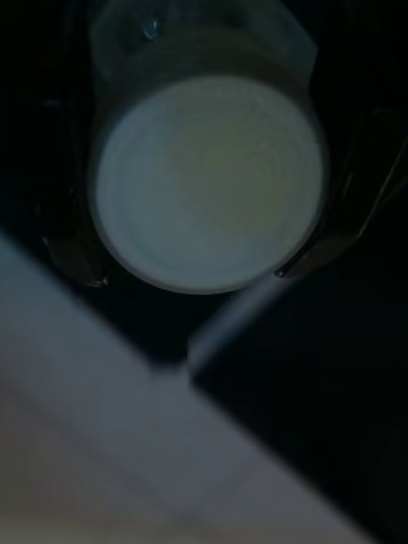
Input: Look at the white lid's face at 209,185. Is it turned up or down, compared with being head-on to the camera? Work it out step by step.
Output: Normal (right, down, forward): x=0.15, y=0.52, z=-0.84
Result: down
